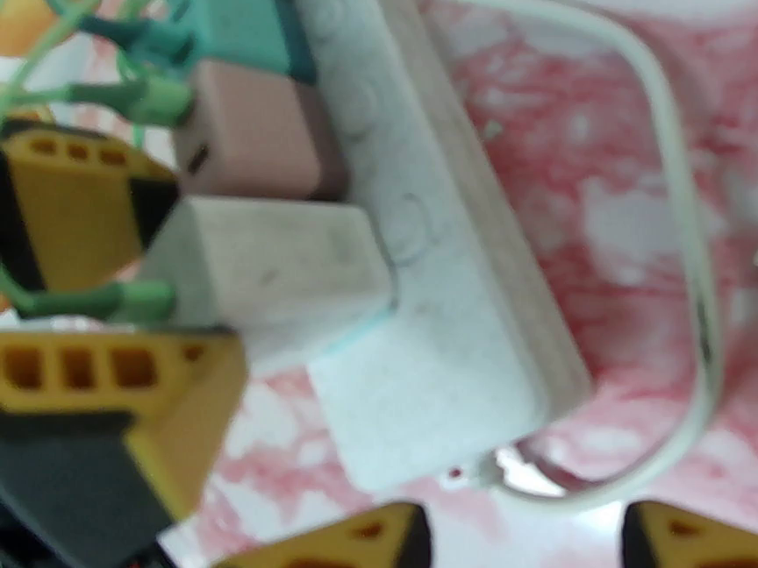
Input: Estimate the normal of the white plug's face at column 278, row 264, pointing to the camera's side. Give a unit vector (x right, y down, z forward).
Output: x=0.65, y=-0.38, z=-0.66
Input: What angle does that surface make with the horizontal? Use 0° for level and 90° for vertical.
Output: 90°.
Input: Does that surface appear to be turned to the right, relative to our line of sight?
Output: Yes.
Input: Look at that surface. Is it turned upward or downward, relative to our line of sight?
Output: Upward.
